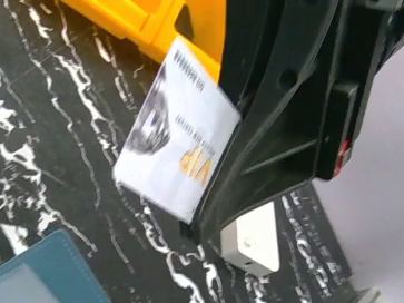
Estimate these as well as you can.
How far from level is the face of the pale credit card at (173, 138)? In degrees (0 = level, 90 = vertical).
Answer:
43°
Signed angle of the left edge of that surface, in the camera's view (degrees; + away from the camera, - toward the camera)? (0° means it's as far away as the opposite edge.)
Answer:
-54
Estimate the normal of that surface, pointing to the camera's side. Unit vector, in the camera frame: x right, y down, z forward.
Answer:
(0.81, 0.29, -0.51)
